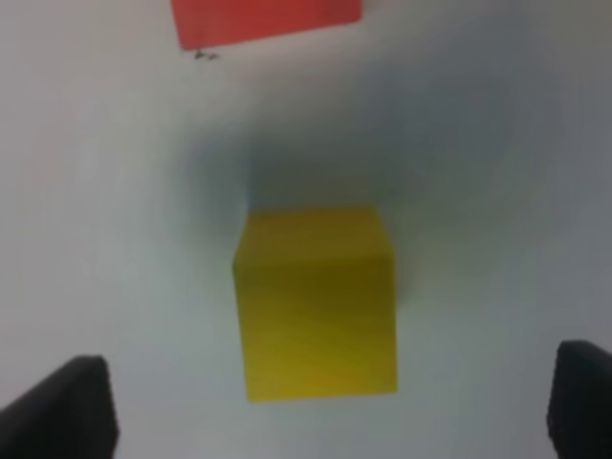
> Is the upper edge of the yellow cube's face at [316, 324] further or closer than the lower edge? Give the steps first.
Normal (right, down, forward): x=-0.02, y=0.27, z=-0.96
Result: Closer
